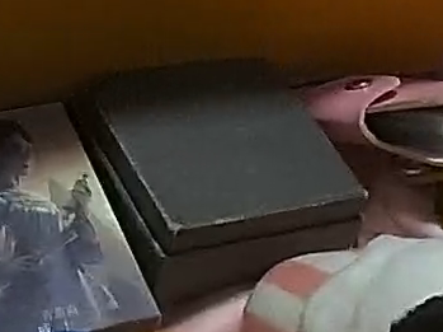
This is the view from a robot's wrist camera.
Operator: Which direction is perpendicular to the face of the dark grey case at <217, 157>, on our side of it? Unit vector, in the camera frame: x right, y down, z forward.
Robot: [0.24, -0.70, -0.67]
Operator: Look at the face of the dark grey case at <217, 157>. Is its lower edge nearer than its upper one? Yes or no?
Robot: yes
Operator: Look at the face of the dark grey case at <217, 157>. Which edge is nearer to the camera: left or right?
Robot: left
